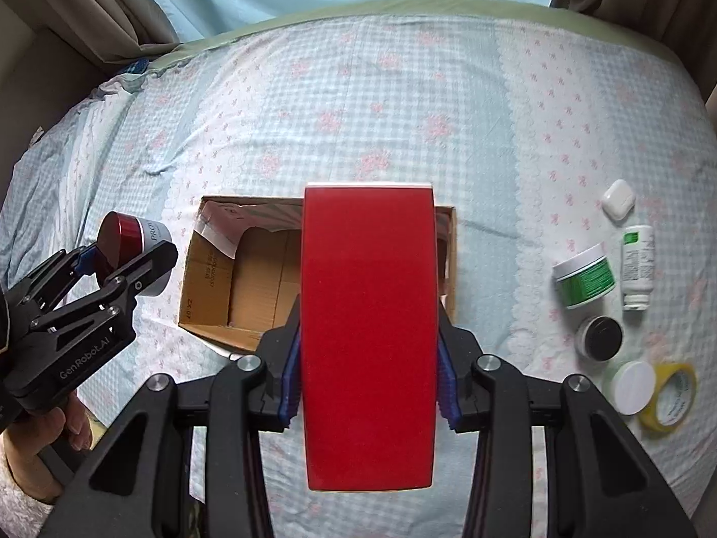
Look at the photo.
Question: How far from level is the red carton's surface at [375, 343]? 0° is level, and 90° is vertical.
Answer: 14°

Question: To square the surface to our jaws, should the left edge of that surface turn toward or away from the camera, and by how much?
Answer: Turn it toward the camera by 1°

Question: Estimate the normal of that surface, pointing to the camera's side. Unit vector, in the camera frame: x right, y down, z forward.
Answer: [-0.03, -0.05, -1.00]

